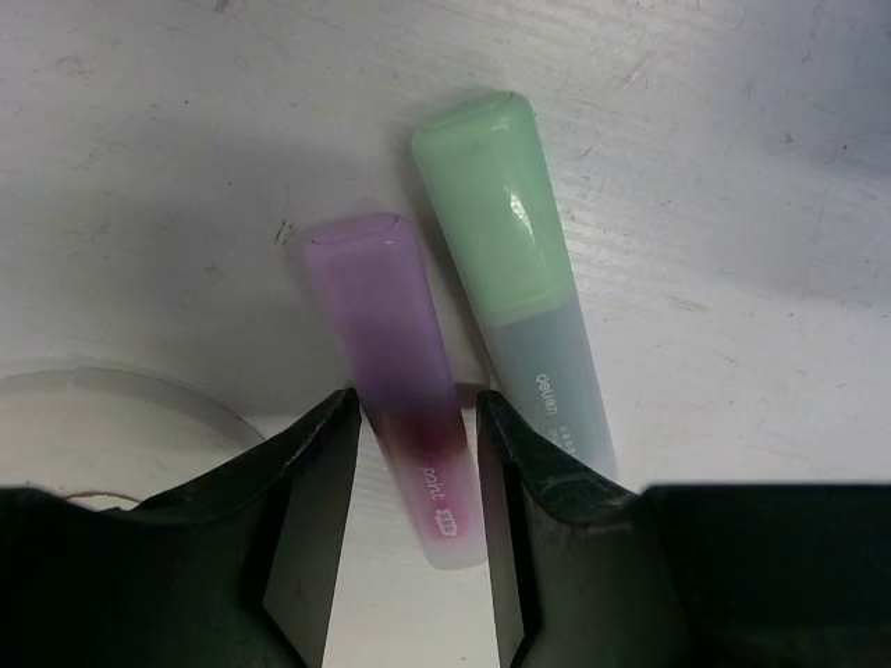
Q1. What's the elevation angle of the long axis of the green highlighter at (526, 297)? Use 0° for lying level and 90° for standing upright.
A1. 3°

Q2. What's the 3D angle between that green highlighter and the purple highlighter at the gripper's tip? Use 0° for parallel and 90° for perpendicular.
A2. 9°

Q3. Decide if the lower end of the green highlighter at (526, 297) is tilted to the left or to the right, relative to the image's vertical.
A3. To the right

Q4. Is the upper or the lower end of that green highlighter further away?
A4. The lower end

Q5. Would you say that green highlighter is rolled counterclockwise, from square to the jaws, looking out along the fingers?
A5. Yes

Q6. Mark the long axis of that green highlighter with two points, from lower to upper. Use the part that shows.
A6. (587, 489) and (463, 102)

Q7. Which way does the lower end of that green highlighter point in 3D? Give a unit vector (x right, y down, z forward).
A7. (0.34, 0.76, 0.56)

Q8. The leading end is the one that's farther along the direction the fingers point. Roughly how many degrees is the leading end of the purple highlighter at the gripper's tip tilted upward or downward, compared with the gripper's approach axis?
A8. Upward by 73°

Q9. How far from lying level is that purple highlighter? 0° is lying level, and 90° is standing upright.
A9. 1°

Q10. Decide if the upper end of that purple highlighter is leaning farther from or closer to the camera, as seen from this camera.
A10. Closer to the camera

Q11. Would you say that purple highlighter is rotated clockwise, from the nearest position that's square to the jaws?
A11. No

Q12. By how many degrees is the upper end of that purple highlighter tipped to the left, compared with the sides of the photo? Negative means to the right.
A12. 18

